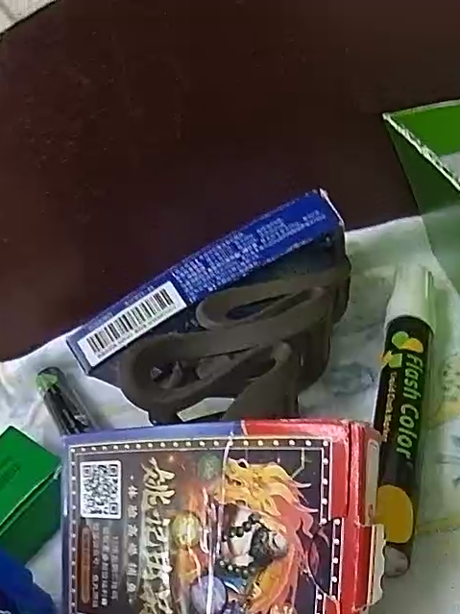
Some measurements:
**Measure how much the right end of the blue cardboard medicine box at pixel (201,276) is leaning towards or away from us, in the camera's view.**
Towards us by 1 deg

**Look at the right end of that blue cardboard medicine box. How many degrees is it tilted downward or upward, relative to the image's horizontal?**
Upward by 30 deg

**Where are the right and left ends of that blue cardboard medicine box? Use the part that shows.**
(335,207) and (73,357)

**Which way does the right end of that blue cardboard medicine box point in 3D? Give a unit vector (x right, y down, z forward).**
(0.85, -0.52, -0.01)

